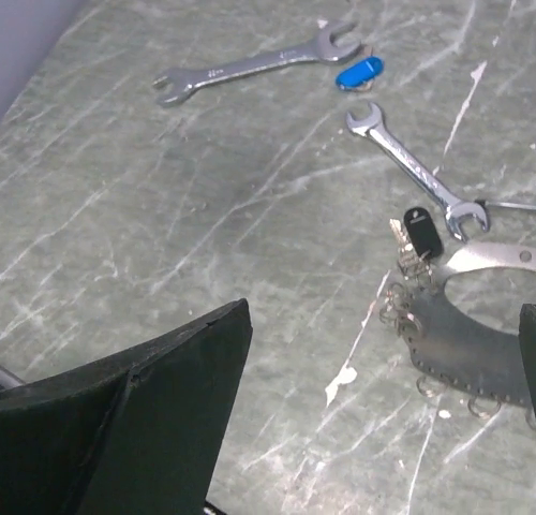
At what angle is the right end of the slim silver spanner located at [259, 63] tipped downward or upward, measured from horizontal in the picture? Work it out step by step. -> Ends: right [359, 38]; left [152, 91]
Result: Upward by 14°.
